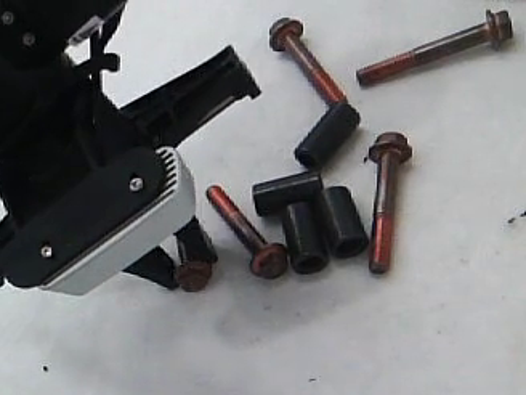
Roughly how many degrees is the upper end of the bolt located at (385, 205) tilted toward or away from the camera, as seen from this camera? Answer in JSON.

{"direction": "away", "degrees": 32}

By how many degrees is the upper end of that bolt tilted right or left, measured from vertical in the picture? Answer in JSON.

{"direction": "right", "degrees": 5}

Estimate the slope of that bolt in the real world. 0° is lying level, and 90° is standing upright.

3 deg.

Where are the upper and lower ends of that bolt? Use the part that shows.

(391, 133) and (380, 273)

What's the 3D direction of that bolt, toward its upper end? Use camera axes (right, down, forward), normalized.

x=0.09, y=-0.84, z=0.53

